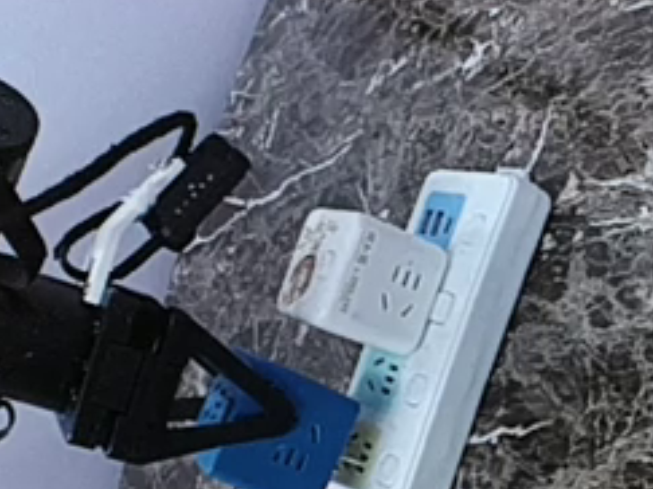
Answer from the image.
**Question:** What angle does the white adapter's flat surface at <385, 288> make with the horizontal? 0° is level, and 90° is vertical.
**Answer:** 89 degrees

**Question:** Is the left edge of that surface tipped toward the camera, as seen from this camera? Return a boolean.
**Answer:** true

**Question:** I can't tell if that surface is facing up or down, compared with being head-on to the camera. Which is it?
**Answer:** down

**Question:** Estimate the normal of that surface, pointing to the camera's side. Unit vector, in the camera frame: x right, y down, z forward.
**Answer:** (0.45, 0.09, -0.89)

